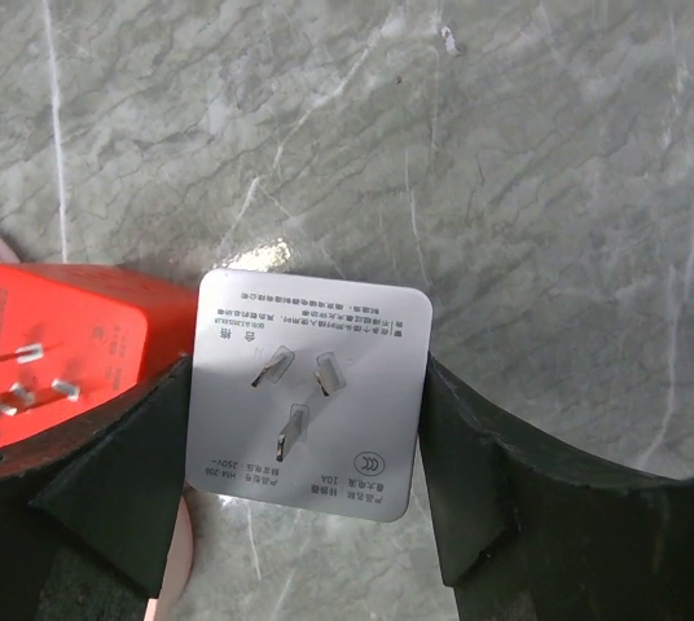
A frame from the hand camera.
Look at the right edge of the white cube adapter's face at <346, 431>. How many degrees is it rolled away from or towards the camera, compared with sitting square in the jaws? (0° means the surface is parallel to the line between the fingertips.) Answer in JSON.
{"direction": "towards", "degrees": 7}

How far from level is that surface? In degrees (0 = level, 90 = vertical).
5 degrees

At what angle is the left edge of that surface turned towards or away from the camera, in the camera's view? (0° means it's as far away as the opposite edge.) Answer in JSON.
{"direction": "away", "degrees": 6}

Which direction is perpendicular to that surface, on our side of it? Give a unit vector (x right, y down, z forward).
[-0.09, 0.01, -1.00]

